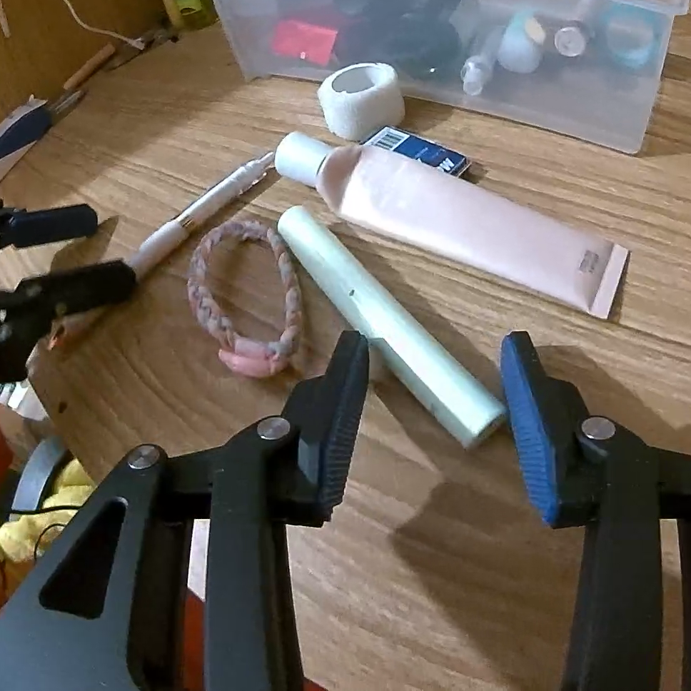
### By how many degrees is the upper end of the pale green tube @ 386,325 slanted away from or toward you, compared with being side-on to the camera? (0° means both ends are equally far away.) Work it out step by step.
Ends: upper 286,211; lower 491,434
Axis, lower to upper (right, down, forward): (-0.54, -0.67, 0.51)
Result: 33 degrees away from me

